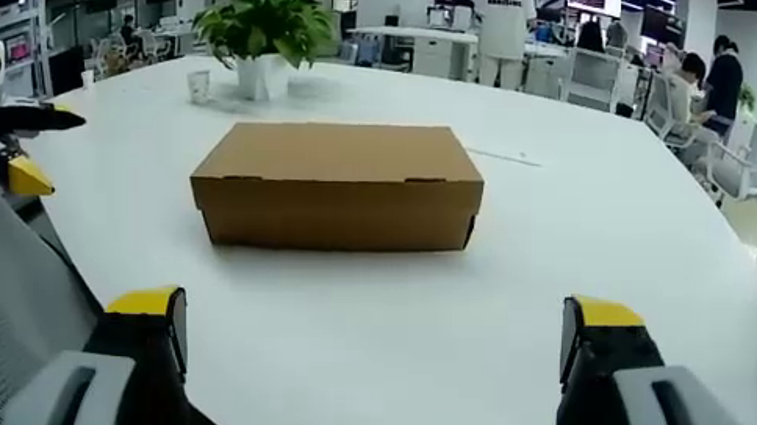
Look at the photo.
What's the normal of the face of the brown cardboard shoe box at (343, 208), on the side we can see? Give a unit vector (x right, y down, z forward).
(0.05, 0.61, -0.79)

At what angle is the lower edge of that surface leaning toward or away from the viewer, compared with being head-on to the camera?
37 degrees away from the viewer

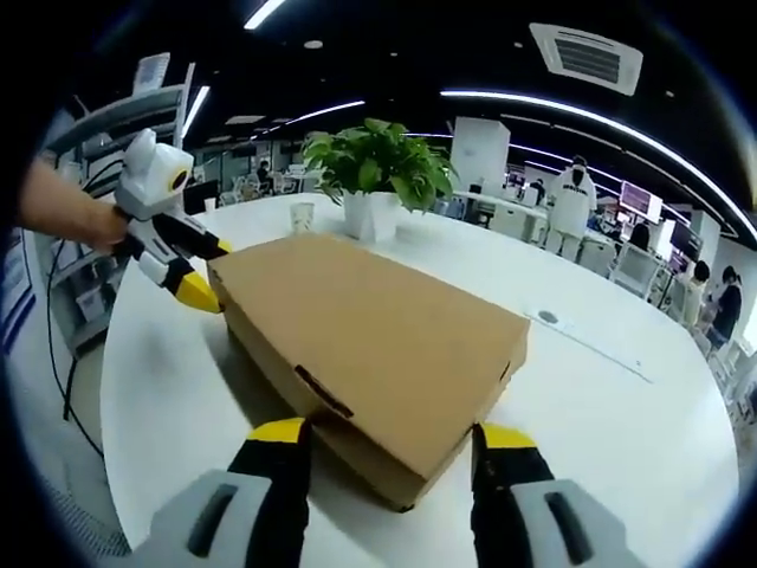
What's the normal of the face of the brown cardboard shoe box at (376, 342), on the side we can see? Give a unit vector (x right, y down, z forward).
(0.03, -0.86, -0.52)

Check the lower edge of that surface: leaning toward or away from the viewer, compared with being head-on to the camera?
toward the viewer

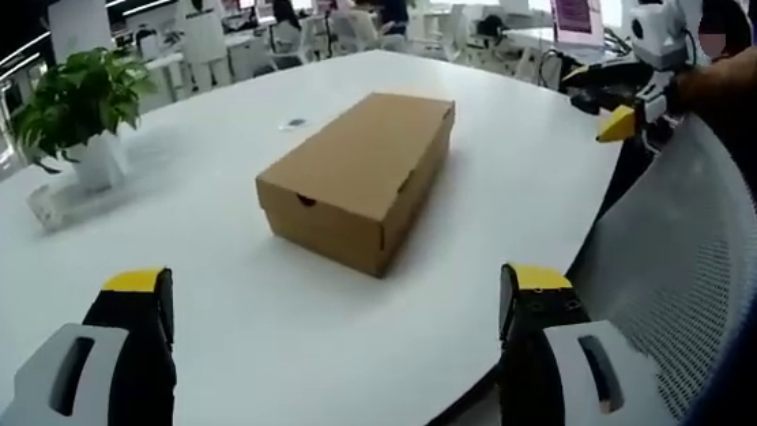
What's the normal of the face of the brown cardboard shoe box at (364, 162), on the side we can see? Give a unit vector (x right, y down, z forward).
(-0.02, -0.73, -0.68)

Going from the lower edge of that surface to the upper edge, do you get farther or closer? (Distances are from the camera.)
farther

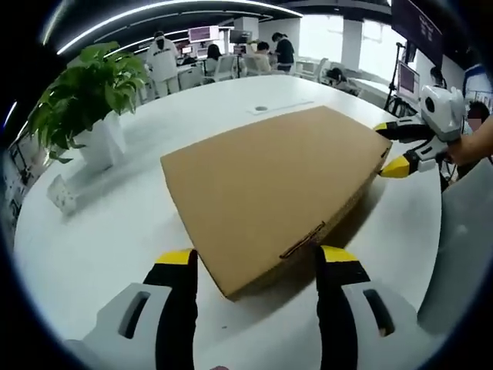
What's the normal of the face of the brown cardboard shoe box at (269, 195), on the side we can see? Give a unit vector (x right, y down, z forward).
(-0.04, -0.68, -0.74)

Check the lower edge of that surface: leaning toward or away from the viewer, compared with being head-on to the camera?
toward the viewer

